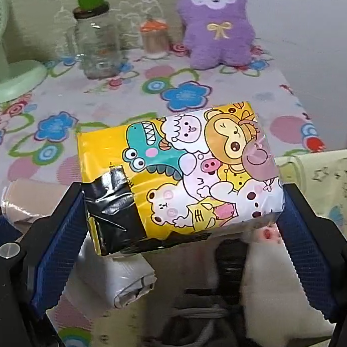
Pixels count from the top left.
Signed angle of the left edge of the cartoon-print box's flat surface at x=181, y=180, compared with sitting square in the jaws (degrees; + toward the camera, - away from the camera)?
0
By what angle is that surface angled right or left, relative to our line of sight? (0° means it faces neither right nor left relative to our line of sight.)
0 degrees.
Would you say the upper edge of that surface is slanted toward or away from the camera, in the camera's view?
Away.
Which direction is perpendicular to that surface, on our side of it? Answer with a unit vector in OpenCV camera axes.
x=-0.03, y=-0.29, z=-0.96
